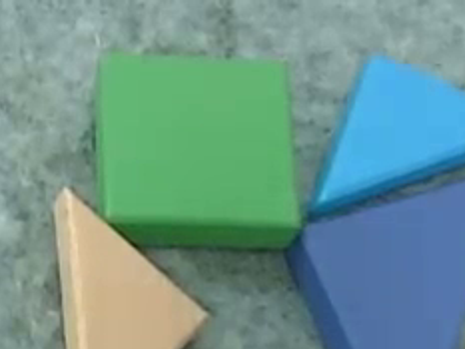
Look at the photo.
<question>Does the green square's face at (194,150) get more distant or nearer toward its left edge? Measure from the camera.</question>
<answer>nearer</answer>
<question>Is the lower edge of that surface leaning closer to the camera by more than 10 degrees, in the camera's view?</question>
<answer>yes</answer>
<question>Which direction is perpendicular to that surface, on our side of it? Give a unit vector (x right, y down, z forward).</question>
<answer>x=0.28, y=-0.53, z=-0.80</answer>
